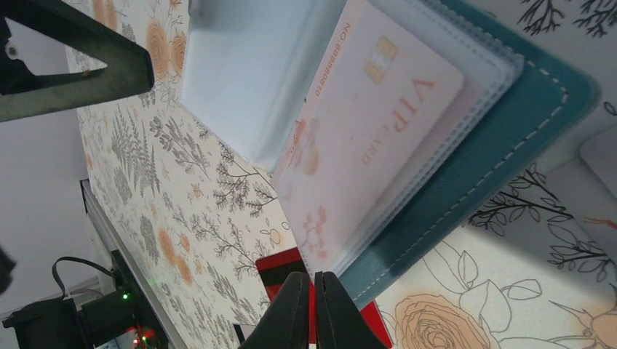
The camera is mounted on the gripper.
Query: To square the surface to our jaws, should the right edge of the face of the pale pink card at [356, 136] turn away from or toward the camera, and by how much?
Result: turn it away from the camera by 55 deg
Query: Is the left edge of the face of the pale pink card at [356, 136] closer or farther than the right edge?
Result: farther
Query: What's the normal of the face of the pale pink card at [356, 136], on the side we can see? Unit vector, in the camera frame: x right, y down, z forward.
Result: [-0.84, 0.04, -0.55]
